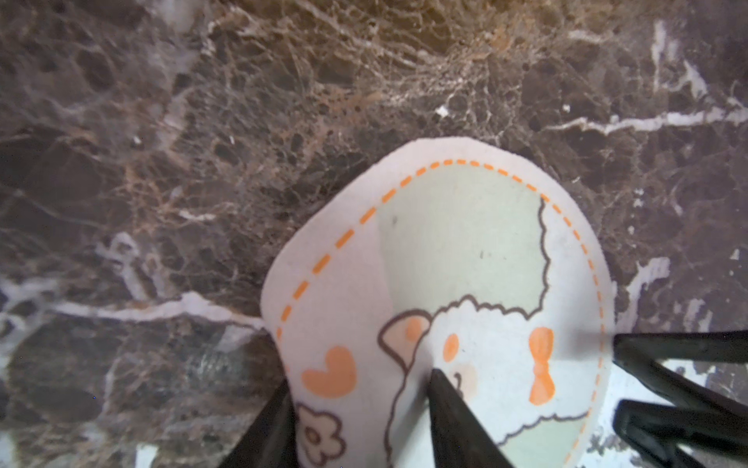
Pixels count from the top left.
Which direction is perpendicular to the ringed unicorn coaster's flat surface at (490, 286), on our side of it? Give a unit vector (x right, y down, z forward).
[0.32, 0.11, -0.94]
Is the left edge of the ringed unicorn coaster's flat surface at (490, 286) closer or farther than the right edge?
closer
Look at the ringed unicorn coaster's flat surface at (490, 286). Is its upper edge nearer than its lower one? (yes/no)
yes
